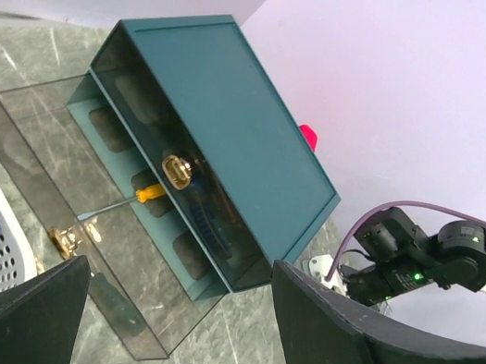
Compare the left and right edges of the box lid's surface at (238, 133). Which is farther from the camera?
right

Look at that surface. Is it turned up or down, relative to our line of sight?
up

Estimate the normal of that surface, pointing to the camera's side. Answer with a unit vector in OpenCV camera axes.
x=0.72, y=-0.40, z=-0.57

